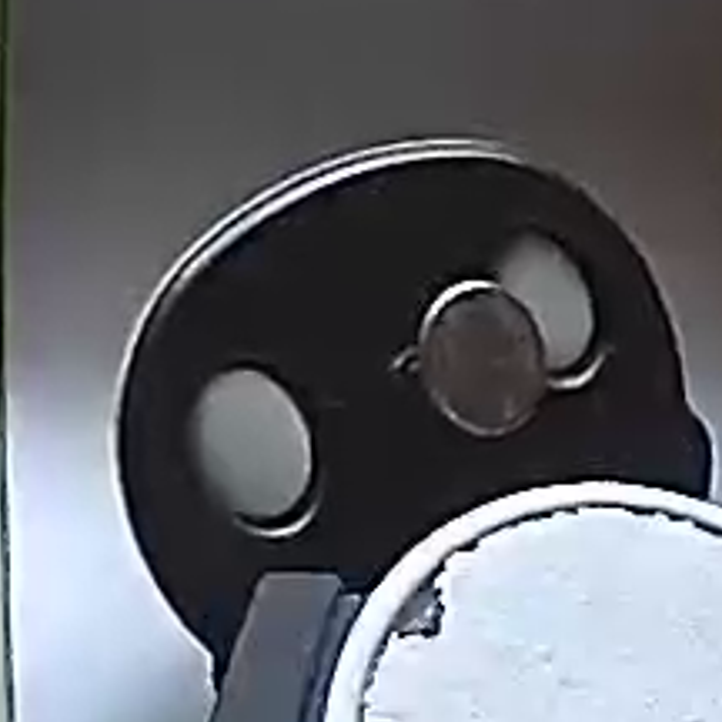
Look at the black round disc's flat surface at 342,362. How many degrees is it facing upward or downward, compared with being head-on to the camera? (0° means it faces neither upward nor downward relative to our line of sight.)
6 degrees up.
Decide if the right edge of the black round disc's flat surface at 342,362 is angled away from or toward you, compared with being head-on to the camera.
Away.
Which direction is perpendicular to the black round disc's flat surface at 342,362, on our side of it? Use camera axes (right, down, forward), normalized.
x=0.24, y=-0.11, z=-0.97
